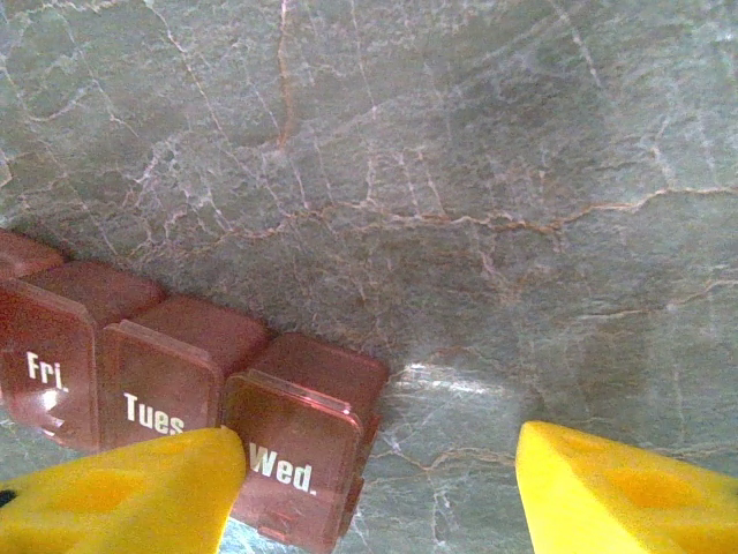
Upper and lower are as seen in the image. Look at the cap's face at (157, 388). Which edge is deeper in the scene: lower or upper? Lower
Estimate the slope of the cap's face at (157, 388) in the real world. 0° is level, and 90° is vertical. 2 degrees
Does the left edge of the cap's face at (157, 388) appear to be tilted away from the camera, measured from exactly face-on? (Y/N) Y
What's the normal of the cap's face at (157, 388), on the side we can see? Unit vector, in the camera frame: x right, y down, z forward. [-0.27, 0.31, -0.91]
